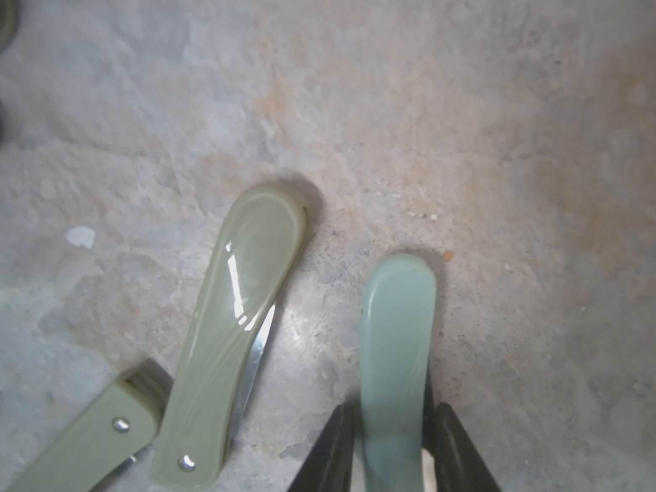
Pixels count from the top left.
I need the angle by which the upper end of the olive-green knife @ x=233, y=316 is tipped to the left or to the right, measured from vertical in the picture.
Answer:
18° right.
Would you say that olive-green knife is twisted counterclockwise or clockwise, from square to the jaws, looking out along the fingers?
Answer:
CW.
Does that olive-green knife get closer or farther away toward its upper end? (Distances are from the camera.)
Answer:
Closer.
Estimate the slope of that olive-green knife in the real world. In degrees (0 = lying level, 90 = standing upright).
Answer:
3°.
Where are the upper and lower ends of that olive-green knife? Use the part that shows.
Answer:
x=276, y=184 and x=177, y=490
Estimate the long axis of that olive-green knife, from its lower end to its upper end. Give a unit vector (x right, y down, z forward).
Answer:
(0.35, -0.90, -0.24)
